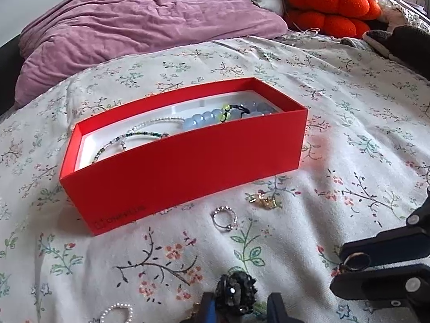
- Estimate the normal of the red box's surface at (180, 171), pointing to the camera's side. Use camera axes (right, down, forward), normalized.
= x=0.34, y=0.51, z=-0.80
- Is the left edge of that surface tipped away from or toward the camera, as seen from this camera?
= Toward the camera.
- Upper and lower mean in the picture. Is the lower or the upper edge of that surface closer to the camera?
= The upper edge.
